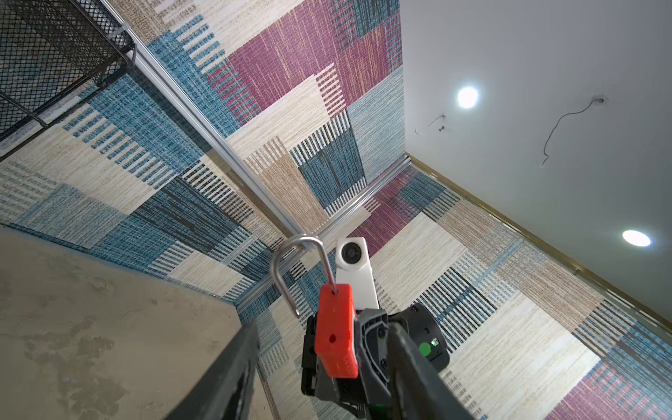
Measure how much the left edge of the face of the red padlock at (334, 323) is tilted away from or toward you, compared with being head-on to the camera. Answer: 4° away from me
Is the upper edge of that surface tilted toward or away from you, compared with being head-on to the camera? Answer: away from me
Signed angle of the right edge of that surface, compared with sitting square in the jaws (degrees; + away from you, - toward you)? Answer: -6
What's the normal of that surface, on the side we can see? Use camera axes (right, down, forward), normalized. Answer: [-0.06, -0.73, -0.69]
